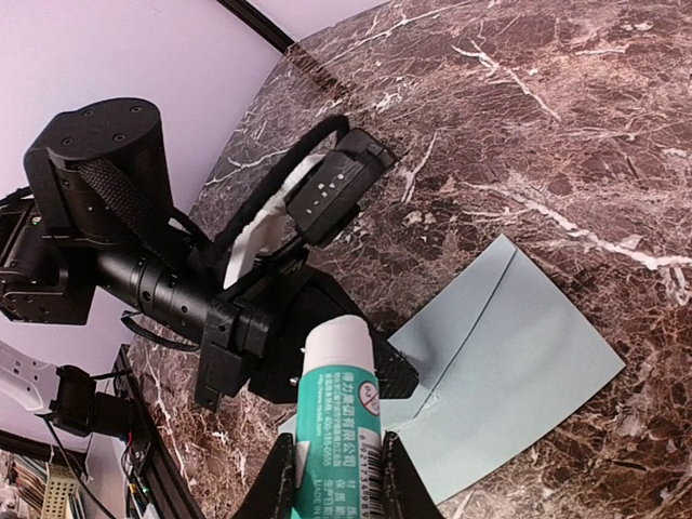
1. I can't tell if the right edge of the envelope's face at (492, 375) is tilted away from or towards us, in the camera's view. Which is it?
towards
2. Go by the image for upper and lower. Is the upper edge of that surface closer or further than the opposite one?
further
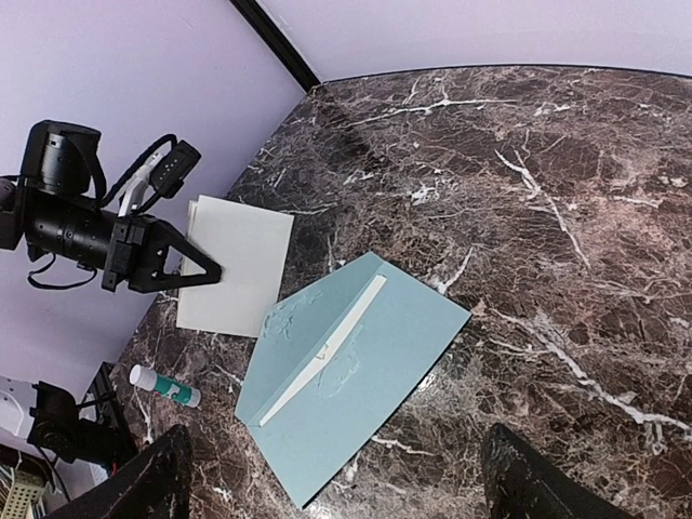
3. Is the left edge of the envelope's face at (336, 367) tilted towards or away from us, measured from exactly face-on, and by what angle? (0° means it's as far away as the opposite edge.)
34° away
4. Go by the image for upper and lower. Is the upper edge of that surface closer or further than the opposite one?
further
